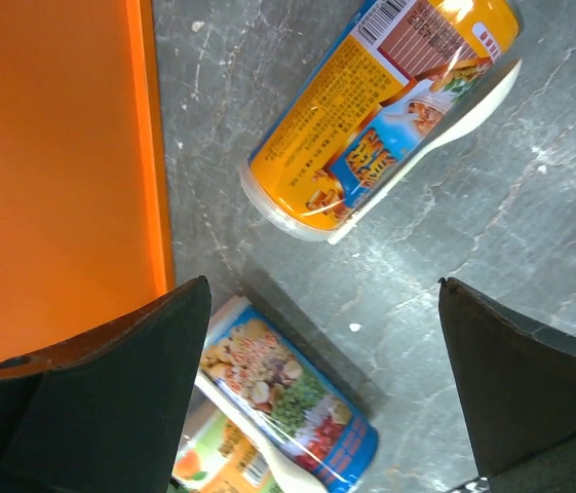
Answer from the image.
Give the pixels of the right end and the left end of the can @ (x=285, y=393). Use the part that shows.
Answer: (x=367, y=473) and (x=210, y=318)
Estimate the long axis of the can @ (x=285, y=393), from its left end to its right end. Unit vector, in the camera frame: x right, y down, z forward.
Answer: x=0.70, y=0.71, z=-0.03
